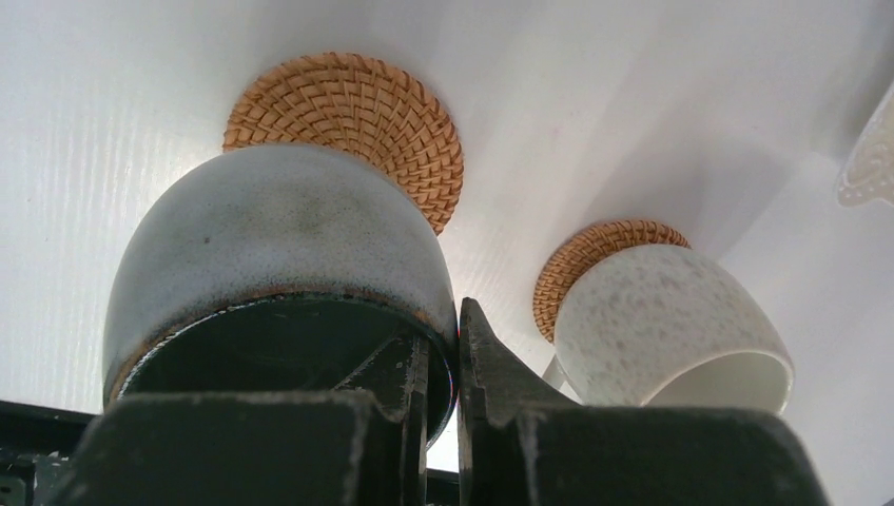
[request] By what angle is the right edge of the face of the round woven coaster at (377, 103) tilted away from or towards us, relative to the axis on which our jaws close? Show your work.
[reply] Normal (right, down, forward): x=0.10, y=0.53, z=-0.84
Line between the fingertips: x=1.00, y=0.00, z=0.00
Result: 6 degrees away
